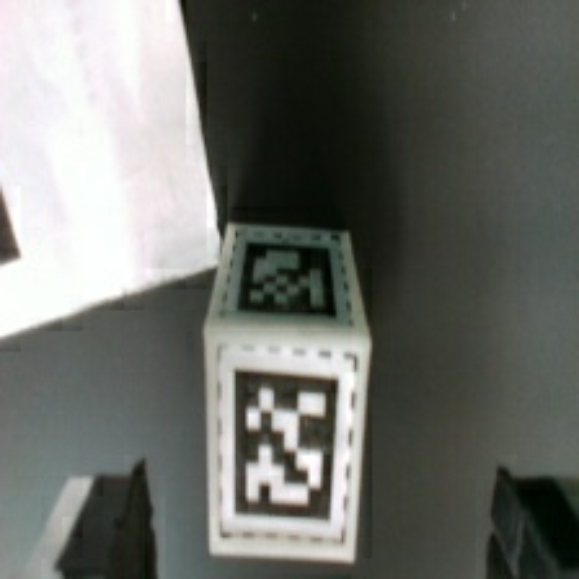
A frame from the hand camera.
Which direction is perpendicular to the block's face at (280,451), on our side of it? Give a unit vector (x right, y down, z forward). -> [-0.01, 0.40, -0.92]
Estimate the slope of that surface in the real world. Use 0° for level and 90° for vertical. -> 1 deg
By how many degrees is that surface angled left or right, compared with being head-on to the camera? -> 2 deg left
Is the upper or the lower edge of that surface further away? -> the lower edge
